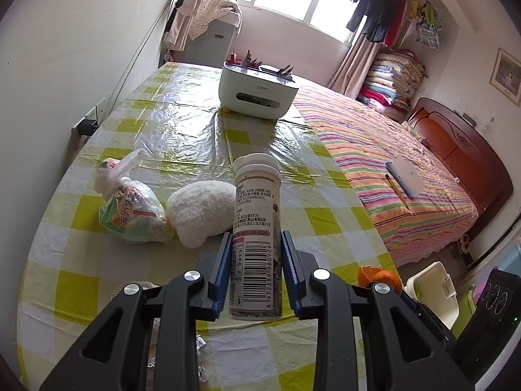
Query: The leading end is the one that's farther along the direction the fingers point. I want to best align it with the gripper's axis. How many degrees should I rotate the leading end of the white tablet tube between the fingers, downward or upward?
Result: Turn it down by 40 deg.
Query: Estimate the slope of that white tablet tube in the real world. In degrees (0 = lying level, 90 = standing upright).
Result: 13 deg.
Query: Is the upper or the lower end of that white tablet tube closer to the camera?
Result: Lower.
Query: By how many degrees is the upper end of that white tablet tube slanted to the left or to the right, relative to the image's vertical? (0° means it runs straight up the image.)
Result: Right by 1 deg.
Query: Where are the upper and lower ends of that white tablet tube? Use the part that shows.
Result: (258, 153) and (255, 321)
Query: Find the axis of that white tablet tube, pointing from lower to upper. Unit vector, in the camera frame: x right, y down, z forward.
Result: (0.01, -0.85, 0.52)
